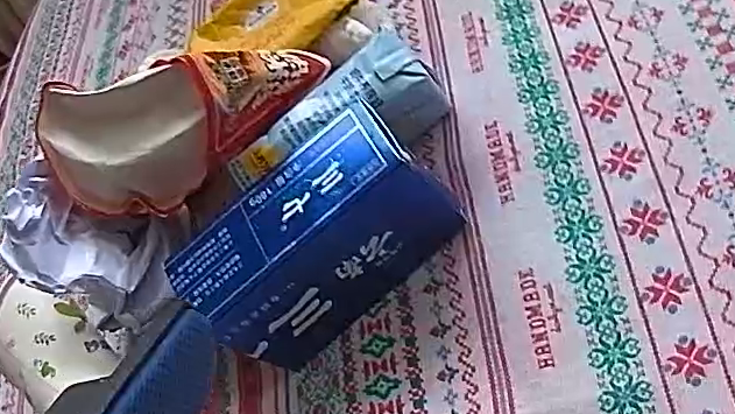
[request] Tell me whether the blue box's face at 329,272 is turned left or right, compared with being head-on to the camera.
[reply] Right.
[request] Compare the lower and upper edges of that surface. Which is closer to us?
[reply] The upper edge.
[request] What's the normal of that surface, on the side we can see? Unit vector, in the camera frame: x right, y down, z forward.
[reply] [0.39, 0.61, -0.69]
